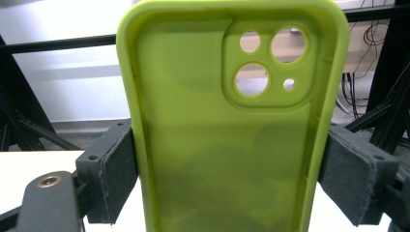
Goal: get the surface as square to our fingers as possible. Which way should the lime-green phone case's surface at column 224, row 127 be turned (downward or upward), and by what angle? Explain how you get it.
Normal (right, down, forward): x=0.00, y=0.34, z=-0.94
Fingers: x=-0.01, y=-0.31, z=0.95
Result: turn it upward by 2 deg
